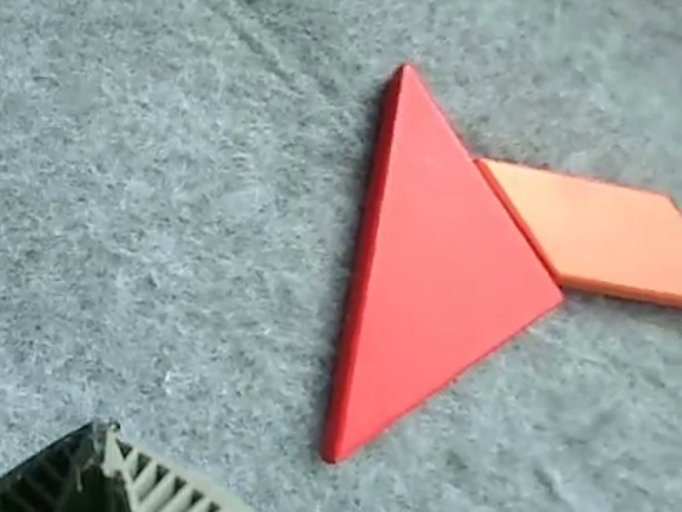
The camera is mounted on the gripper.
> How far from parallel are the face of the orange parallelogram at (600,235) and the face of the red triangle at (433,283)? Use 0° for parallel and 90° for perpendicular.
1 deg
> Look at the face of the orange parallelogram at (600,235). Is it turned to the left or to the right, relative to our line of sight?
right
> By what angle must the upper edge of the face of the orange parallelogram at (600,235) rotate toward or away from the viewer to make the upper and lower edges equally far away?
turn it 17 deg toward the viewer
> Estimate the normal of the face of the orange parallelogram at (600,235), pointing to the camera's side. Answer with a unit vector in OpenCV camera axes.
[0.35, -0.23, -0.91]
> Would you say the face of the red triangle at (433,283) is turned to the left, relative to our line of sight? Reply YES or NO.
NO
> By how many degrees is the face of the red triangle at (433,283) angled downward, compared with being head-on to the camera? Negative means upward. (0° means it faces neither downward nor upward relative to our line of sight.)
-12
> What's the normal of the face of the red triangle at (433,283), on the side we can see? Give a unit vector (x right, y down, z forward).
[0.35, -0.22, -0.91]
